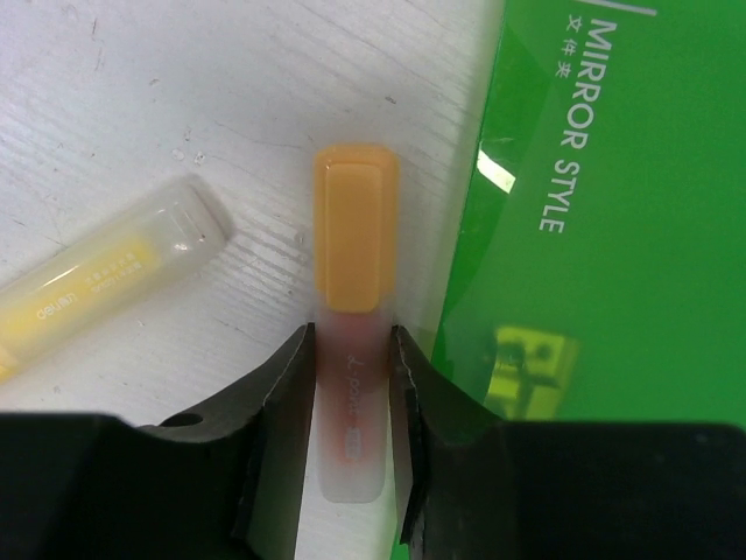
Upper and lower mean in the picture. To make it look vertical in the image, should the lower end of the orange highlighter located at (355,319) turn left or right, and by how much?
Turn it right by 1 degree
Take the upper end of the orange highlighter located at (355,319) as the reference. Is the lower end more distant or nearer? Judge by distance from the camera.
More distant
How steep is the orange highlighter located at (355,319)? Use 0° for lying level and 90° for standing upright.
2 degrees
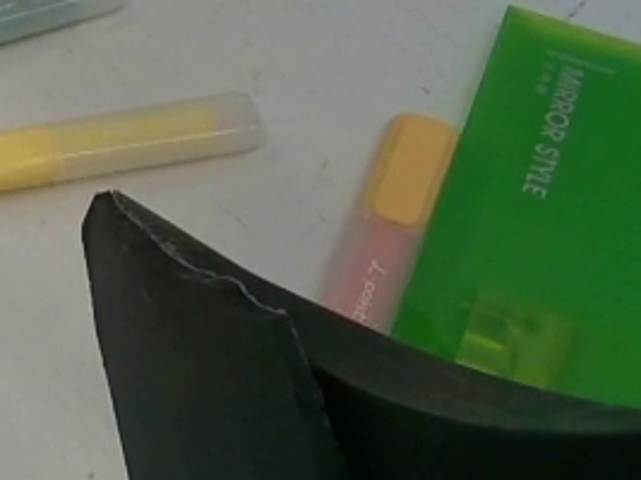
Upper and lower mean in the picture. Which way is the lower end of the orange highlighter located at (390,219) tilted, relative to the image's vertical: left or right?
Left
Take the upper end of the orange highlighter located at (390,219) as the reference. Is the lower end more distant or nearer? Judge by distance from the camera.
Nearer
